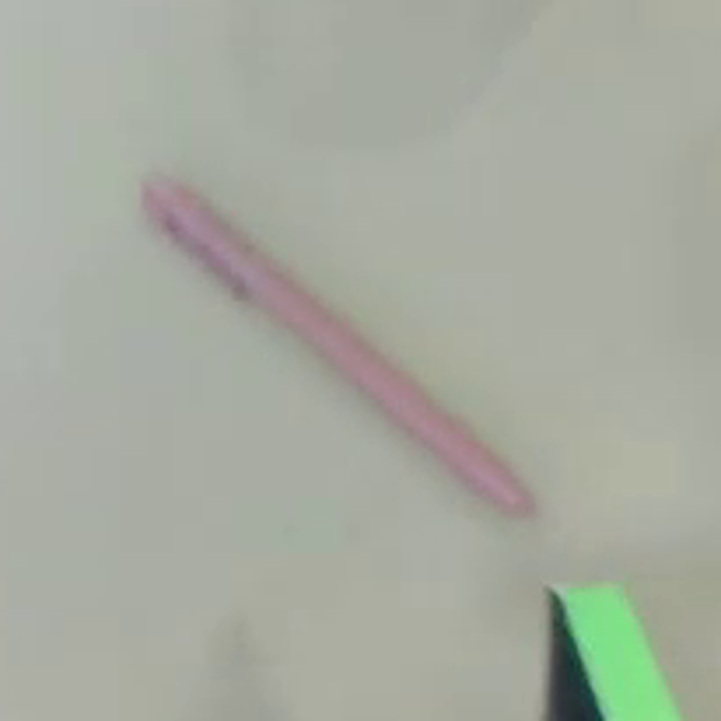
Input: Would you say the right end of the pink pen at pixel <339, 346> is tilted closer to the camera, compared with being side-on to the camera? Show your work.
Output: Ends: right <531, 511>; left <145, 183>
Axis, left to right (right, down, forward): x=0.72, y=0.61, z=-0.32
Result: Yep
